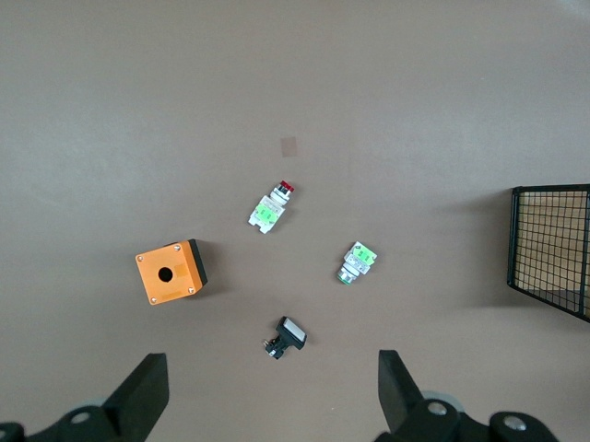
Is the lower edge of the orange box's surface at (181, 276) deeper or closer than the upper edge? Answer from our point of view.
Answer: Deeper
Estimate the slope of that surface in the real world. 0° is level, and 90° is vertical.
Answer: 1 deg
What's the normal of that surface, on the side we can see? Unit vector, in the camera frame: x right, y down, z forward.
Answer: [-0.03, 0.10, -0.99]
